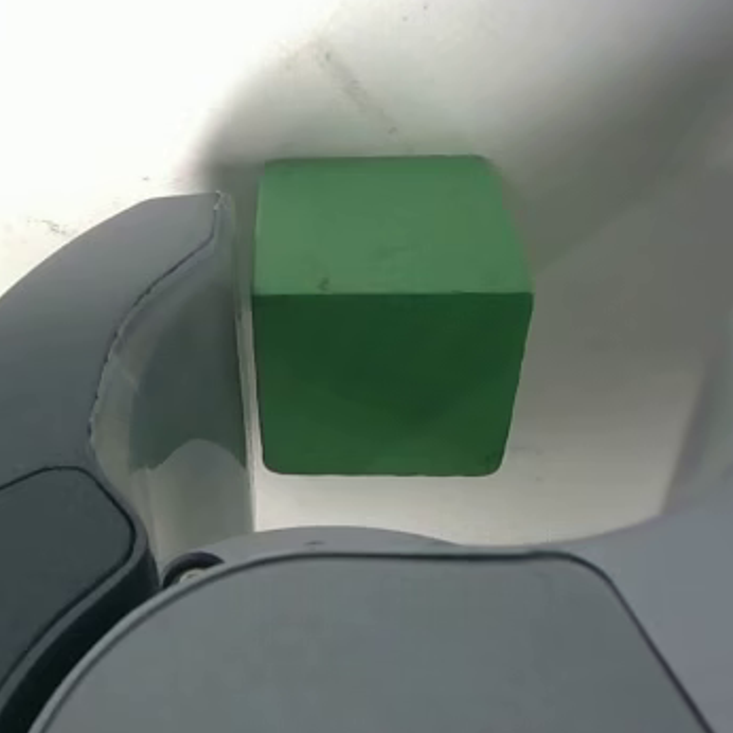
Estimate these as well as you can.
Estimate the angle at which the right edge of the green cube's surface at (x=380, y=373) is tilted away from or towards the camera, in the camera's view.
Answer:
away by 3 degrees
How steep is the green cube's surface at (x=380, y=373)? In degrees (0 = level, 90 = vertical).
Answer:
10 degrees
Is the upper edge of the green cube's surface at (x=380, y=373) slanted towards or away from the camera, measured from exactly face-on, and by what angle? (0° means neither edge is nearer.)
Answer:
towards by 34 degrees
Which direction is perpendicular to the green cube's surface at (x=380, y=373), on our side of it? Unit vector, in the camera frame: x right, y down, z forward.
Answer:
[0.03, 0.55, -0.84]
